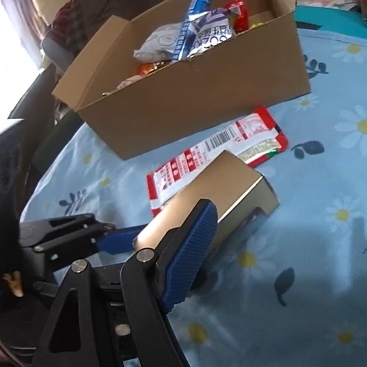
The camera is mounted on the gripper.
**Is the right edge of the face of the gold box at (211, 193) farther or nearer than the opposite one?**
nearer

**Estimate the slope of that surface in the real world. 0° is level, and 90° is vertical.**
3 degrees

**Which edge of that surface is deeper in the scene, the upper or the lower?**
the upper edge

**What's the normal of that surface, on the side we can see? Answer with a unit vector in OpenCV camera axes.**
(-0.57, -0.50, -0.66)

